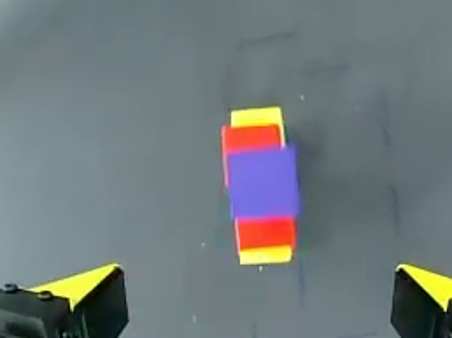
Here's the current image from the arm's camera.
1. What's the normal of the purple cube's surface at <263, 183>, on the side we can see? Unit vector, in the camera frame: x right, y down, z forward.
[-0.13, -0.07, -0.99]
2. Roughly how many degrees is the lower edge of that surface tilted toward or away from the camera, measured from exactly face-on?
Toward by 2 degrees
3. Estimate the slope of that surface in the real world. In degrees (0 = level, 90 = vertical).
4 degrees
